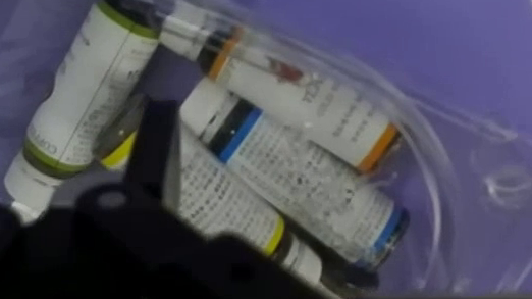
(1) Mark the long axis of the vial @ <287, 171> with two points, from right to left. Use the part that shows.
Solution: <392, 250> and <188, 95>
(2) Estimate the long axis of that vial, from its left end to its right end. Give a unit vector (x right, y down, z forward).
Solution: x=0.80, y=0.60, z=0.04
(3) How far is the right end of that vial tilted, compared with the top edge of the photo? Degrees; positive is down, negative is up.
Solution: 37
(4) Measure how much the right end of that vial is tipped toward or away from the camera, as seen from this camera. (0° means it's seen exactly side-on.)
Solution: Away by 5 degrees.
